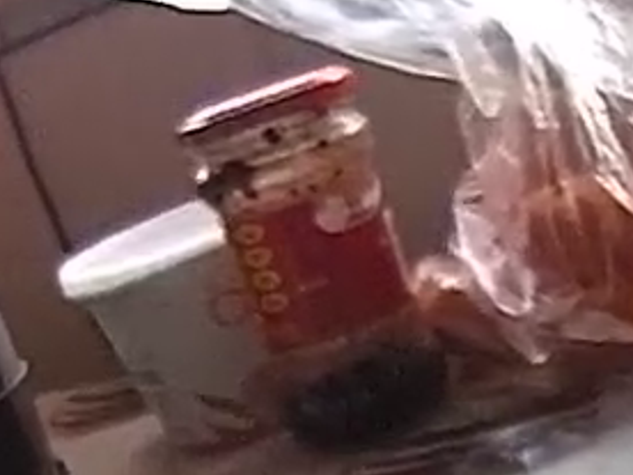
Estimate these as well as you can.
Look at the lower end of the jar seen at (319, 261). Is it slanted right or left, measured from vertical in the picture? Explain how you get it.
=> Ends: lower (382, 435); upper (257, 88)
Result: Right.
